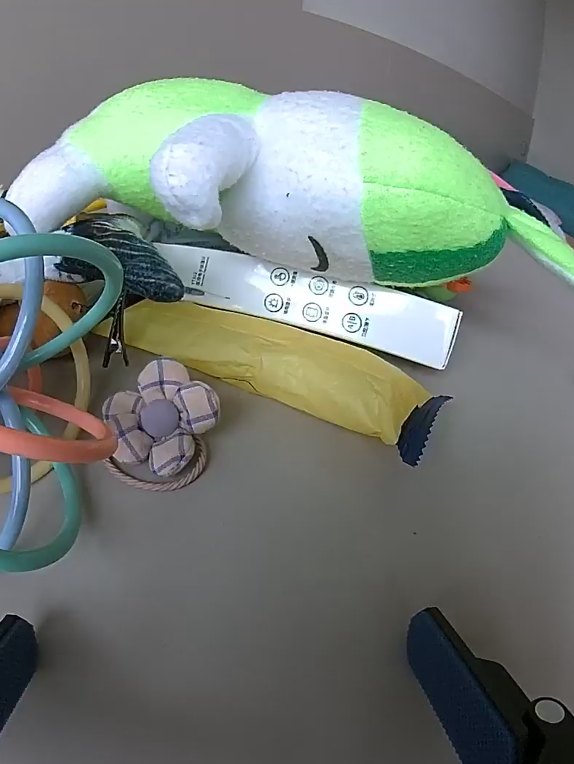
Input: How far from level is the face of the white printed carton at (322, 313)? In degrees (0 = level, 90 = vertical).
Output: 56°.
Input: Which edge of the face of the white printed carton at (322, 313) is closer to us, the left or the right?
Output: The right edge.
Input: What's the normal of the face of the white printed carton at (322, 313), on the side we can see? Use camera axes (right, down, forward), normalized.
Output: [-0.27, 0.05, -0.96]
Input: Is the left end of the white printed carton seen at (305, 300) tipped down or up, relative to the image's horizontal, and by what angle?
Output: 15° up.
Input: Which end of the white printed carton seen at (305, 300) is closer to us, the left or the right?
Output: The right end.
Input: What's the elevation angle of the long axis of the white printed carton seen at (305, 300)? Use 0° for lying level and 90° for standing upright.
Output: 2°.
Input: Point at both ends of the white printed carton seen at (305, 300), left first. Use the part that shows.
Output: (152, 269) and (453, 348)
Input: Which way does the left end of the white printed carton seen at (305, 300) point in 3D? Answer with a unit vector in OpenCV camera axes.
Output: [-0.93, -0.29, 0.24]
